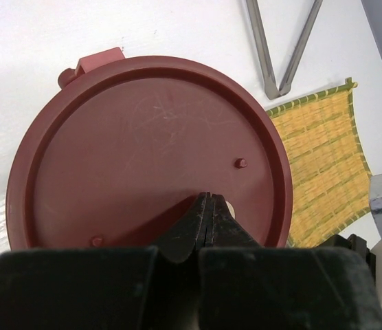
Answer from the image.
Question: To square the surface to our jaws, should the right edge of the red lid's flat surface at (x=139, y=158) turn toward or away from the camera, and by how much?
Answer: Turn it 25 deg toward the camera.

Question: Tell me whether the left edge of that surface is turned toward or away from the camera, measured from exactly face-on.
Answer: Toward.

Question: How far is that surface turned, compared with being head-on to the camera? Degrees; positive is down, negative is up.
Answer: -5

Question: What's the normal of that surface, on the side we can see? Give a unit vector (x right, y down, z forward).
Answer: (0.32, -0.06, -0.95)

